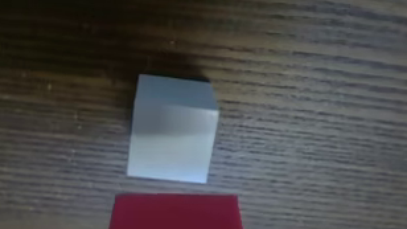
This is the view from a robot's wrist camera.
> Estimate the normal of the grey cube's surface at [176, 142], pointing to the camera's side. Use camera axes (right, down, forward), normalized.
(0.05, 0.46, -0.89)
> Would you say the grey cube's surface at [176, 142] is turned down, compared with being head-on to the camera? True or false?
True.
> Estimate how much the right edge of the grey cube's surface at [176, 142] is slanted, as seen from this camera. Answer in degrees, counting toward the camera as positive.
0
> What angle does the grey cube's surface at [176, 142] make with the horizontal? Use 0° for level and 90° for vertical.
5 degrees.
